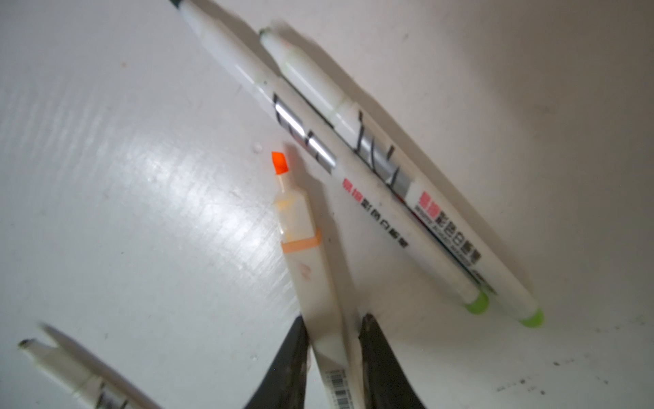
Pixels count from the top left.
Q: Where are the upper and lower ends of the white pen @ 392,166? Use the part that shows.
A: 263,26 and 539,325
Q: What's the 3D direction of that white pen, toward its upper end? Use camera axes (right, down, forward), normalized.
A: x=-0.73, y=-0.68, z=-0.13
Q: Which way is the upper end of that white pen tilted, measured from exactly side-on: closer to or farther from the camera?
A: closer
